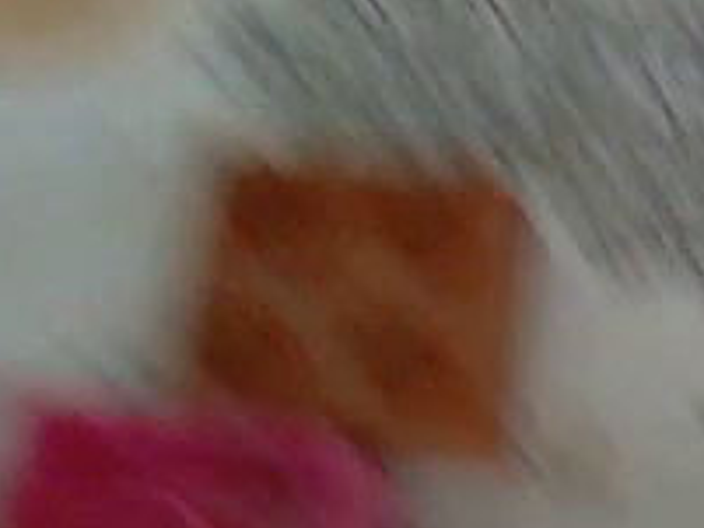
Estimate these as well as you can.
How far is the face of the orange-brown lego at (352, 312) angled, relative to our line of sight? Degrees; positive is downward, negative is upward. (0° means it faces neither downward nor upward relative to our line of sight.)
-20
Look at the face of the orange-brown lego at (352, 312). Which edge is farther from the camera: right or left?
left
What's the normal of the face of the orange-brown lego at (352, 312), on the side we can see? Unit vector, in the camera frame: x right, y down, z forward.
(-0.31, -0.35, -0.88)
